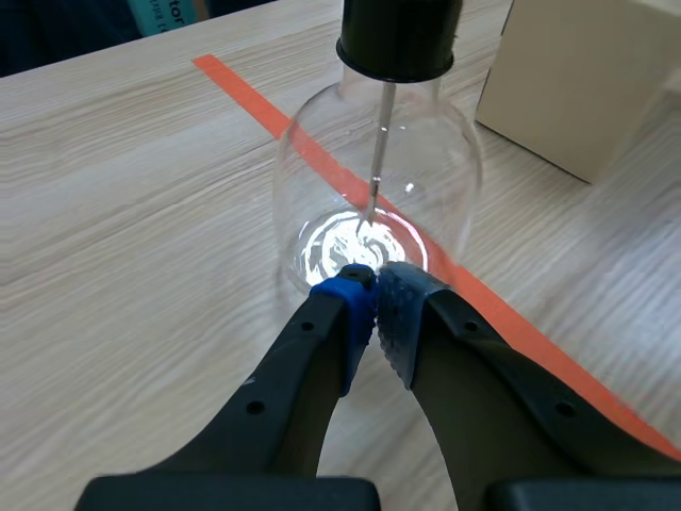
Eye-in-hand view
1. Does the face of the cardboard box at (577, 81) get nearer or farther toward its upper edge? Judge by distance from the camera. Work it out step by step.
Normal (right, down, forward): x=-0.71, y=0.53, z=-0.46
Result: nearer
